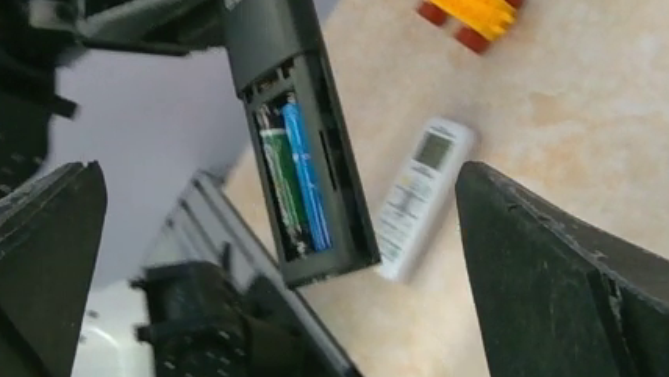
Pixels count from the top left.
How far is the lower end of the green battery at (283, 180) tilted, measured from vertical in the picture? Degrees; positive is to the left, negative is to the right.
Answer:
-14
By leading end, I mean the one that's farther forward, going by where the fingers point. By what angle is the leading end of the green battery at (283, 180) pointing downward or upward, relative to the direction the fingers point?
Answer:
Upward by 22°.
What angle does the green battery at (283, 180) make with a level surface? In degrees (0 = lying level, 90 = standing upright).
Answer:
25°.
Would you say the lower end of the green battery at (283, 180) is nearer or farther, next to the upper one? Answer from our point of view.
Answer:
Nearer.
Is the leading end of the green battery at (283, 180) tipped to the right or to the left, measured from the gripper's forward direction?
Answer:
To the left.
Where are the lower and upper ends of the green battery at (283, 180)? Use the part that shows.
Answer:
(303, 254) and (265, 107)
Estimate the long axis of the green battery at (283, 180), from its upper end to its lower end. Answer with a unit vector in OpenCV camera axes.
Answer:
x=0.26, y=0.95, z=-0.14
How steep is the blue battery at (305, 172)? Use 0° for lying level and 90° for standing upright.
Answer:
25°.
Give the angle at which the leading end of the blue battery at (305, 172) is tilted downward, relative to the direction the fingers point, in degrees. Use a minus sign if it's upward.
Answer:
-24
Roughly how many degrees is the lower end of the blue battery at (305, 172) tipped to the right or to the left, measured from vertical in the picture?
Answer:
To the right by 13°.
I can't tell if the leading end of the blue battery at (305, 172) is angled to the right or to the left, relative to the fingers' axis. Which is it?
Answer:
To the left.
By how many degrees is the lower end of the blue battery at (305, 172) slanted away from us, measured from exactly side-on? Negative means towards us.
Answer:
-8
